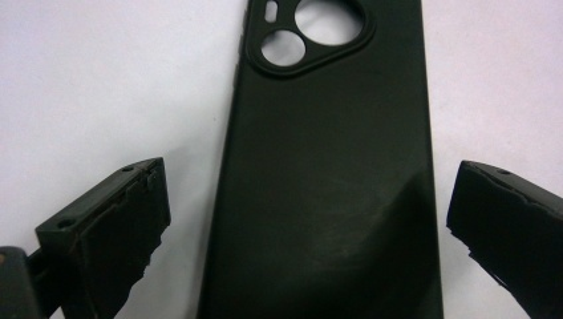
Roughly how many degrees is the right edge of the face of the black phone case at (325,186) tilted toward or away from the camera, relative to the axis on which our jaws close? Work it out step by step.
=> Normal (right, down, forward): [0.03, -0.27, -0.96]
Line between the fingertips: [1.00, 0.01, 0.00]
Result: Away from the camera by 2°
